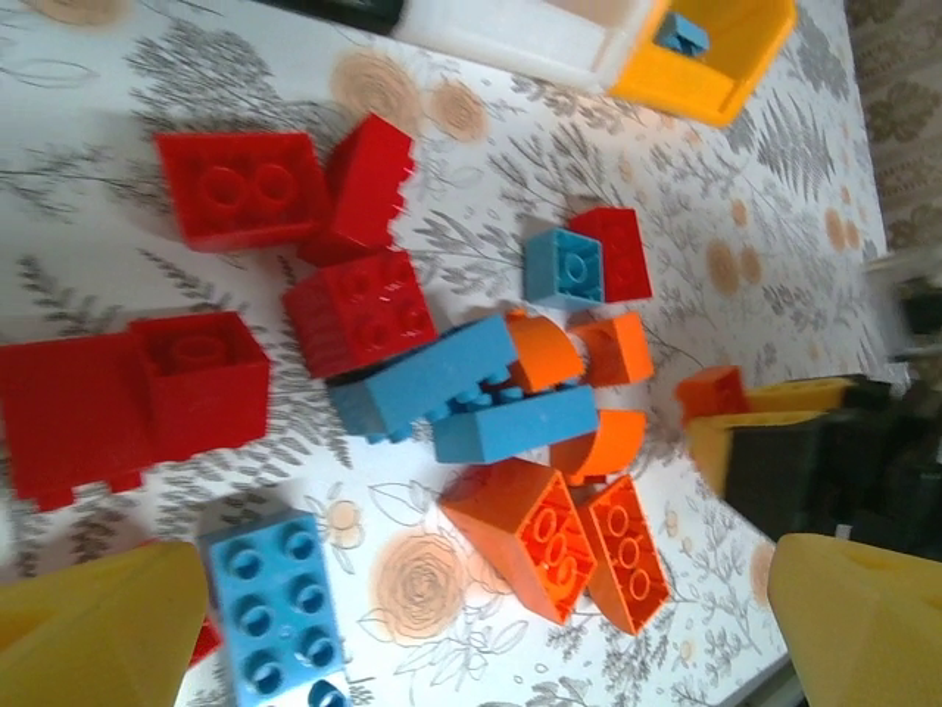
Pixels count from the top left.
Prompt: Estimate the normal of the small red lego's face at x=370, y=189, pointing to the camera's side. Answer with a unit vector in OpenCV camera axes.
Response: x=0.58, y=-0.14, z=-0.80

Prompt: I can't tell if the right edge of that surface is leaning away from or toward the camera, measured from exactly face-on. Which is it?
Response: away from the camera

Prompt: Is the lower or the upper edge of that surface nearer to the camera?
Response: the lower edge

